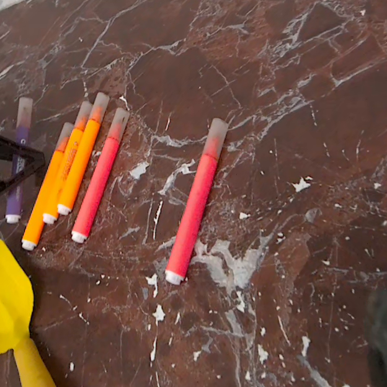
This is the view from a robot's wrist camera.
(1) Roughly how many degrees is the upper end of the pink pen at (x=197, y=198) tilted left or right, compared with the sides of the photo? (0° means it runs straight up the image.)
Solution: 16° right.
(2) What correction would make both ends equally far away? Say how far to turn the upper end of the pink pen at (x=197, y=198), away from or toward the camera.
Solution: Turn it 16° toward the camera.
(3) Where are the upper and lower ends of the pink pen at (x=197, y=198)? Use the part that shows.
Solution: (x=221, y=119) and (x=172, y=283)
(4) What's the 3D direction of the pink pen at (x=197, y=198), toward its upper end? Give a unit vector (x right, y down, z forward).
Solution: (0.31, -0.91, 0.27)
